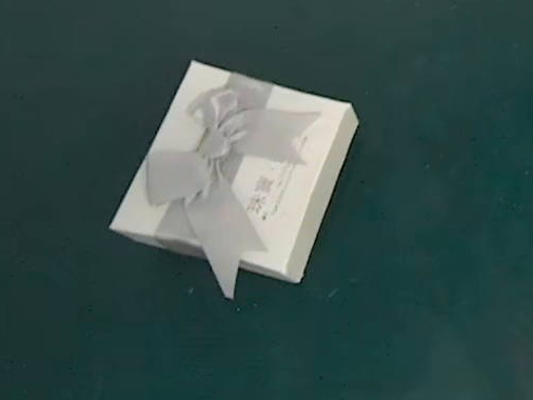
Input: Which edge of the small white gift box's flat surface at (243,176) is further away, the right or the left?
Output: left
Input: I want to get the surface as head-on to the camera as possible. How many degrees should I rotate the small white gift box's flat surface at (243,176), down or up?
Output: turn it 17 degrees down
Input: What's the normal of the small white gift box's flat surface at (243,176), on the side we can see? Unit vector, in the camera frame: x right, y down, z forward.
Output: [-0.30, -0.25, -0.92]
